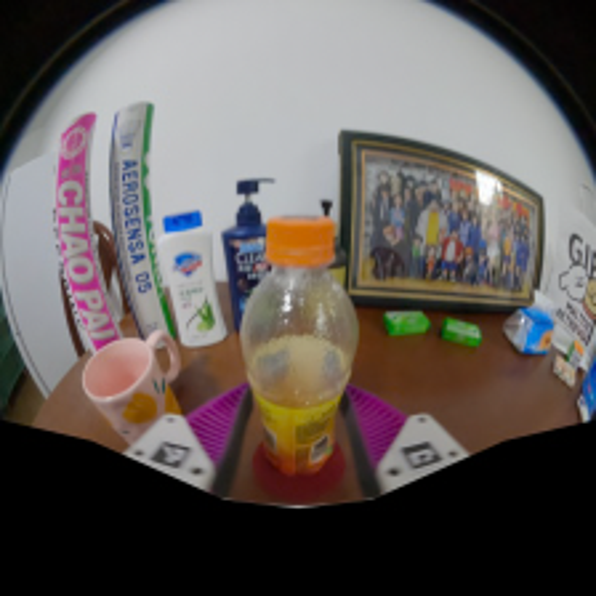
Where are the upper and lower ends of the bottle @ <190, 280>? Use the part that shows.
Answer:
<182, 213> and <205, 345>
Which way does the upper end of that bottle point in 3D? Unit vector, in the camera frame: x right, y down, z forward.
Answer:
x=0.00, y=-0.90, z=-0.44
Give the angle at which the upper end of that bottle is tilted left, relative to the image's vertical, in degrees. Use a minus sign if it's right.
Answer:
10
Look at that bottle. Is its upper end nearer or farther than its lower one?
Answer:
Nearer.
